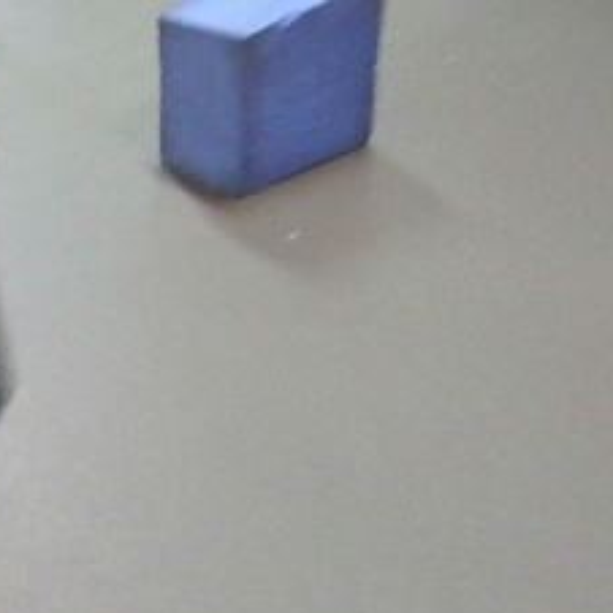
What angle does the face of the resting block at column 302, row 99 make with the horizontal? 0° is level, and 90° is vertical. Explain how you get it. Normal (right, down, forward): x=0.58, y=0.44, z=-0.68
Up: x=-0.01, y=-0.86, z=-0.51
Result: 88°.
